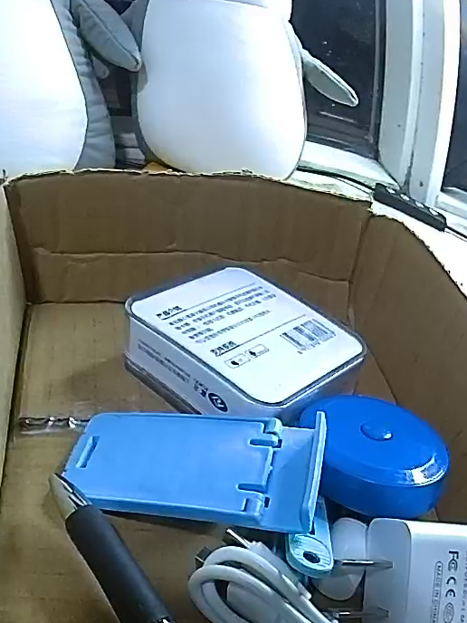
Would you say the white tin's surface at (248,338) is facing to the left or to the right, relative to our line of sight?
Right.
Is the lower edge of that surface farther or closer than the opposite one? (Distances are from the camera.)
Closer.
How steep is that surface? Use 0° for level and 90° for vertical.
1 deg.
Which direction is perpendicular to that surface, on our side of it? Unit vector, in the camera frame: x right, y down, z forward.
x=0.16, y=-0.84, z=-0.52
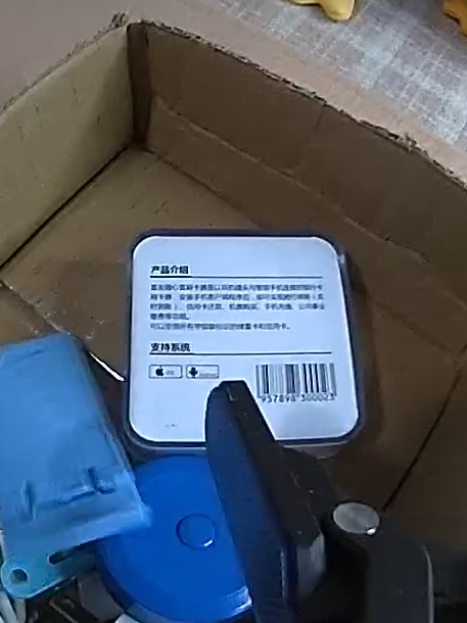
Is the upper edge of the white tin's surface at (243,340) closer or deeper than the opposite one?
Deeper.
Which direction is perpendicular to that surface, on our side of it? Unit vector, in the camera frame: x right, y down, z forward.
x=0.13, y=-0.41, z=-0.90
